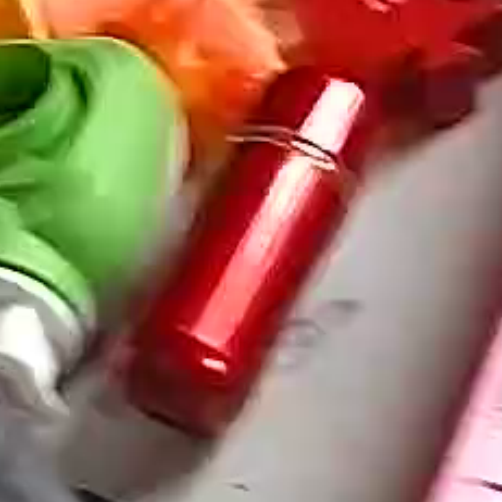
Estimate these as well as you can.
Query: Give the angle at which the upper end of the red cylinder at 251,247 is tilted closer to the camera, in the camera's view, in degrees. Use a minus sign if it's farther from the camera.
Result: -33
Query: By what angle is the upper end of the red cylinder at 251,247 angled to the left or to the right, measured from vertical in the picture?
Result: 27° to the right.
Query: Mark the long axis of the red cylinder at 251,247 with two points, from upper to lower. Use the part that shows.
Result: 338,74 and 164,421
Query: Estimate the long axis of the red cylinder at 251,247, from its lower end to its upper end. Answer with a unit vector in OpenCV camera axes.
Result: x=0.38, y=-0.76, z=0.53
